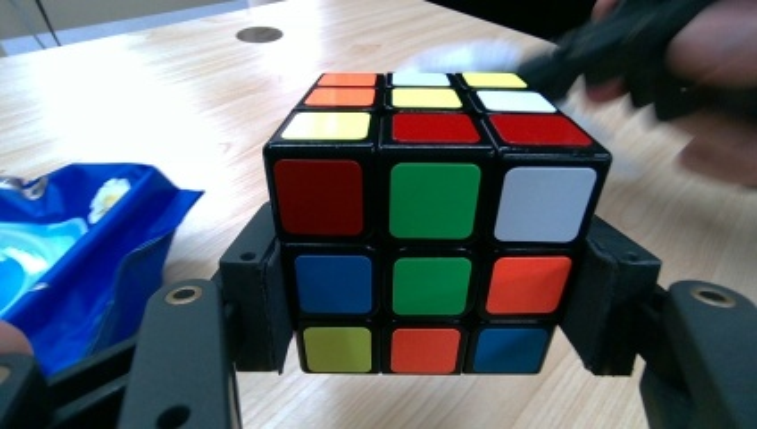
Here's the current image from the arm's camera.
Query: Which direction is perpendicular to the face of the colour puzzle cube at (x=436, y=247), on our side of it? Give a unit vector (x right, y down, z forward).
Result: (-0.04, 0.44, -0.90)
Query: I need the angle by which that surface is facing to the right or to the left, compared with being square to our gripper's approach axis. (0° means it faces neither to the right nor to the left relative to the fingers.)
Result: To the left by 2°.
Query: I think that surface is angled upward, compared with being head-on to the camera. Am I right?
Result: Nope.
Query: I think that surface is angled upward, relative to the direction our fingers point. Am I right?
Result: Nope.
